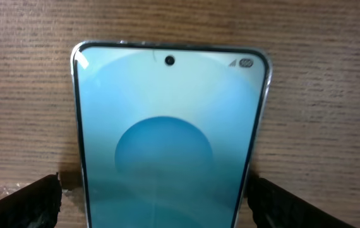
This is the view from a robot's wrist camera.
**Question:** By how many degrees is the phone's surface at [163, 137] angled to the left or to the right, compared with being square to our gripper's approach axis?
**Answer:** 0°

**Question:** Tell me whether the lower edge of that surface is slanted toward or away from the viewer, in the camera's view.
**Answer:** away

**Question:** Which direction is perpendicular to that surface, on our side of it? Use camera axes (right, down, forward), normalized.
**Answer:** [0.10, 0.31, -0.95]

